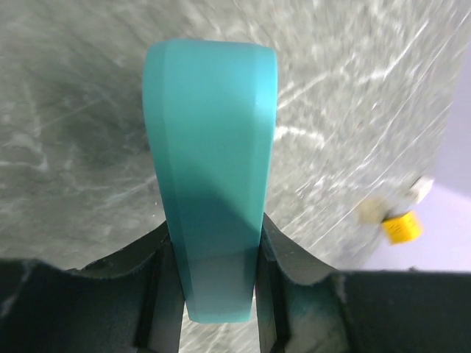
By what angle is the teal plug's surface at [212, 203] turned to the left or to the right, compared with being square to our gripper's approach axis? to the right by 4 degrees
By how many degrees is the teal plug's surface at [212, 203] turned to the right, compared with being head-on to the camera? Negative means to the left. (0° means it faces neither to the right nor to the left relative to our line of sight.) 0
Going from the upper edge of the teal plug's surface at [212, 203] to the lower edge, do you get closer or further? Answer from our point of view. further
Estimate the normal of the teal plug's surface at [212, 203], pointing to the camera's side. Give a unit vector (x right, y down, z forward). (0.06, 0.64, -0.77)
